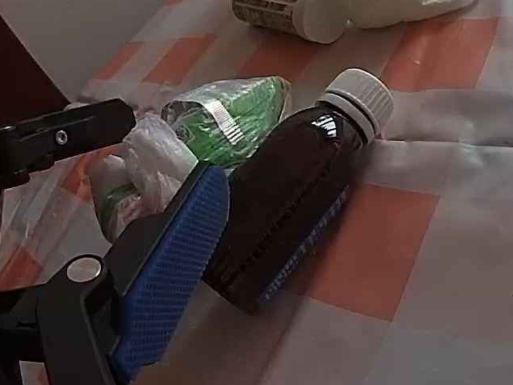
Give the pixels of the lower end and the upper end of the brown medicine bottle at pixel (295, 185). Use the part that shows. (222, 298) and (369, 72)
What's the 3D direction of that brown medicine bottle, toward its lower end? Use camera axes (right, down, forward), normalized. [-0.55, 0.80, -0.25]
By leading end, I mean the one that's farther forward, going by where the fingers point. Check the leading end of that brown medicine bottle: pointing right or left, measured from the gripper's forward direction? Right
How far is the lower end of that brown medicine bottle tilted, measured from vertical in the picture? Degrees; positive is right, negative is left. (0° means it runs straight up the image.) -33
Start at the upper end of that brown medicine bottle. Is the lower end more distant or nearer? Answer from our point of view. Nearer
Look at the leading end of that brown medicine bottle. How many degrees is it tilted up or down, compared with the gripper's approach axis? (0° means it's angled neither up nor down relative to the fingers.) Up by 33°
